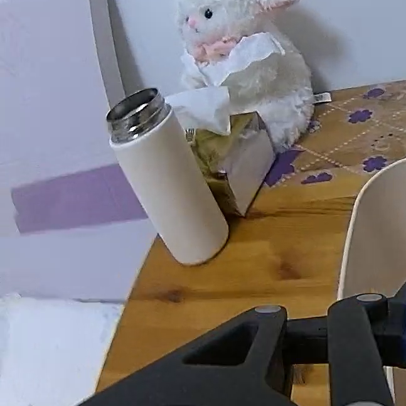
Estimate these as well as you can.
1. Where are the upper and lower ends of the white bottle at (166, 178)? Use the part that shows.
(131, 94) and (209, 259)
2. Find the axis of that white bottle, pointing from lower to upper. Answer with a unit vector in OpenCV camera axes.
(-0.40, -0.77, -0.50)
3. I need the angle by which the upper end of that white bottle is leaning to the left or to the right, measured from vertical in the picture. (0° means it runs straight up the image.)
left by 25 degrees
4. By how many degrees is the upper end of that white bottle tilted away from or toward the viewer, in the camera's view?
toward by 26 degrees
